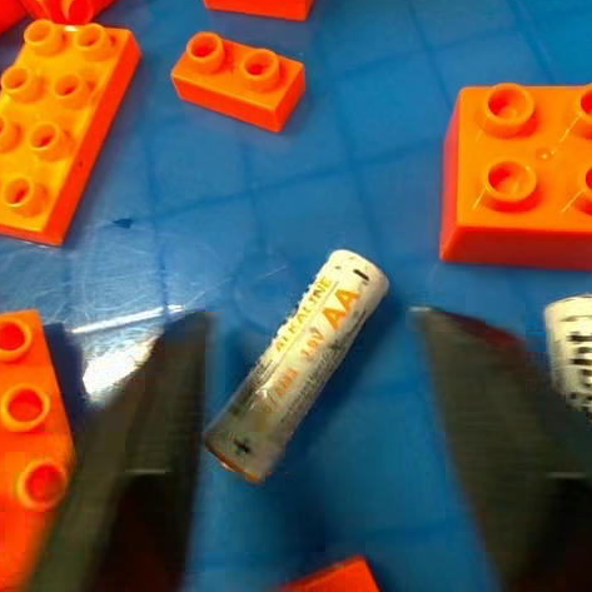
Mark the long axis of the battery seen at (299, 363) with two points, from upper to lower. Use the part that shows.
(368, 261) and (228, 468)
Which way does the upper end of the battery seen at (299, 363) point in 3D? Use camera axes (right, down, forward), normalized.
(0.55, -0.80, 0.22)
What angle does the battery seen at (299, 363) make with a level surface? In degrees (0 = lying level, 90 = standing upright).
1 deg
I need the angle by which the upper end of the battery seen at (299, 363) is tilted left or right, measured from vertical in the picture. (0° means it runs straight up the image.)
Right by 34 deg
